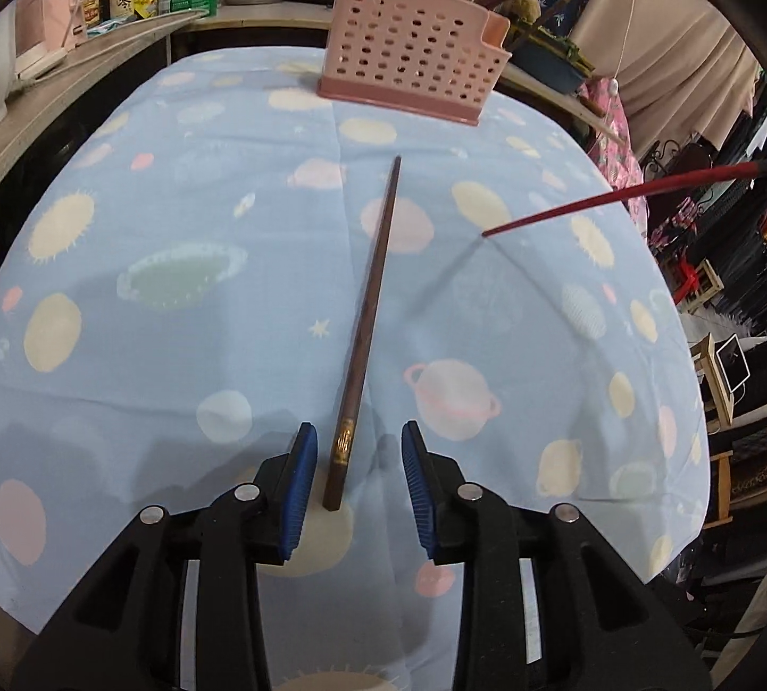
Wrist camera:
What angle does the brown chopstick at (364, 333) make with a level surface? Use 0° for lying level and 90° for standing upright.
0°
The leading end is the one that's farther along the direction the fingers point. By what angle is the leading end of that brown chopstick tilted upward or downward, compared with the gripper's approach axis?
49° up
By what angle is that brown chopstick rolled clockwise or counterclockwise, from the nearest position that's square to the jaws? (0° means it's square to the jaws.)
13° CW
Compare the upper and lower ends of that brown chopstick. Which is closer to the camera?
lower
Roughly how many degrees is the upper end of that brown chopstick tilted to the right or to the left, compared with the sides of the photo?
11° right
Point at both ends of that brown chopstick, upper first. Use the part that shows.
(397, 156) and (329, 511)
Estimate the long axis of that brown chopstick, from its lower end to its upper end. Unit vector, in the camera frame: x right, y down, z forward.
[0.14, -0.88, 0.44]
